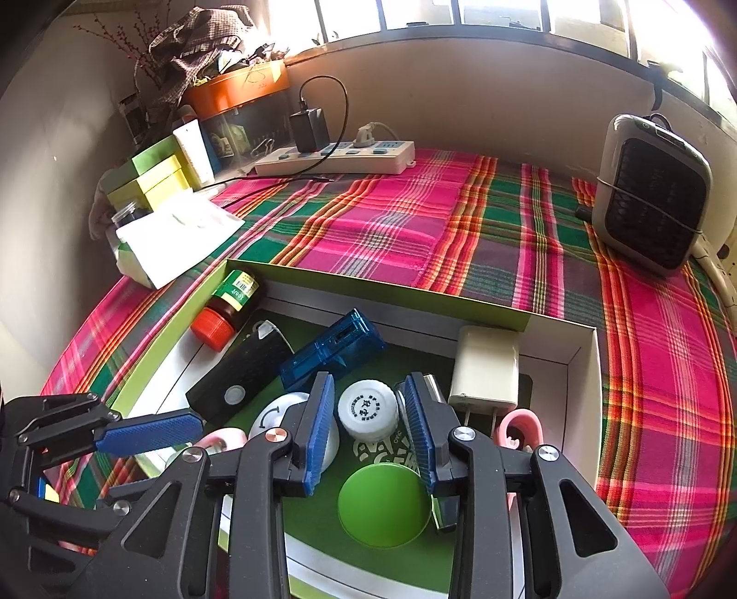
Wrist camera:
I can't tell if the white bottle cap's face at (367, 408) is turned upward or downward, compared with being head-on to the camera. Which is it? Up
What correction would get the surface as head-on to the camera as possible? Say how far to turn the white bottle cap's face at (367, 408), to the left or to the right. Turn it right by 8 deg
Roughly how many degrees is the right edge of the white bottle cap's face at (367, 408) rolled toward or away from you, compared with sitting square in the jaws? Toward by 8 deg
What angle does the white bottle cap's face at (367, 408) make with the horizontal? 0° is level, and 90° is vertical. 4 deg
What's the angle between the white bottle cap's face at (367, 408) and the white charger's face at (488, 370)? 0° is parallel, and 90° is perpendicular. 2 deg
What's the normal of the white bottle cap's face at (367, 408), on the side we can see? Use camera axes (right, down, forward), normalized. x=-0.13, y=-0.64, z=-0.76
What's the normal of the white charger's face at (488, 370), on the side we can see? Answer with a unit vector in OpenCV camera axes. x=-0.15, y=-0.65, z=-0.74
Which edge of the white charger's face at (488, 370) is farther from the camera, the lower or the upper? Upper
